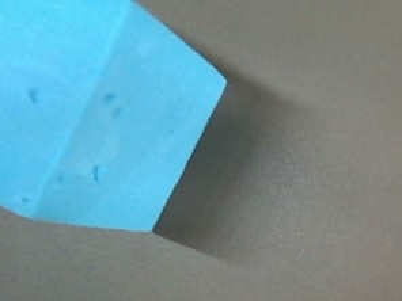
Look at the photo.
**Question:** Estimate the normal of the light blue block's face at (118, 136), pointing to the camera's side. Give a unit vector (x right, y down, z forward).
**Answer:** [0.78, 0.45, -0.44]

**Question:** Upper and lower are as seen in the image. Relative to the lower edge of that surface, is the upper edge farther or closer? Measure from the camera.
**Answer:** Closer

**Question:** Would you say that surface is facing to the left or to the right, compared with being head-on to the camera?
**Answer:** Right

